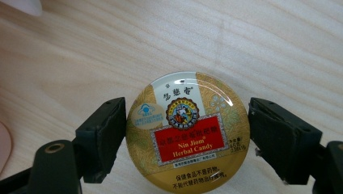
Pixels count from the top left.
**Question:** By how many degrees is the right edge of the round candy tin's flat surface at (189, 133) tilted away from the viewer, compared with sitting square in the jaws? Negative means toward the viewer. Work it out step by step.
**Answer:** Normal (right, down, forward): [-0.02, 0.03, -1.00]
Line between the fingertips: [1.00, 0.01, 0.01]
Result: -2

